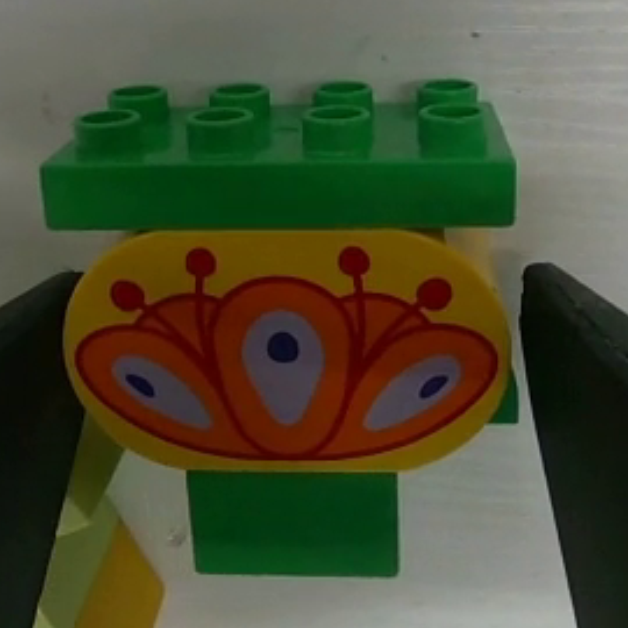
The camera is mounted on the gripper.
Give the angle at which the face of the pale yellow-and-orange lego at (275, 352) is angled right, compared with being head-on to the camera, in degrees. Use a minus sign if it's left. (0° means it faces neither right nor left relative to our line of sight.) -9
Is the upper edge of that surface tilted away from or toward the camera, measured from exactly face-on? Toward the camera
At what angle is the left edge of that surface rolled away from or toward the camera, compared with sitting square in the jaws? 4 deg away from the camera
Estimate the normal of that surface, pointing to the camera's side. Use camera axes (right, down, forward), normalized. (-0.10, 0.43, -0.90)
